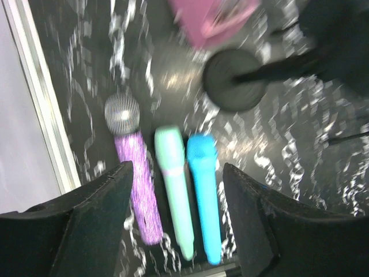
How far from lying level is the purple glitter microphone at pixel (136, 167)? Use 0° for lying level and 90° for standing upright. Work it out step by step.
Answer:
Ends: upper (118, 93); lower (156, 243)
Axis, lower to upper (right, down, forward): (-0.17, -0.95, -0.27)
Up: (0.16, 0.18, -0.97)
Result: 4 deg
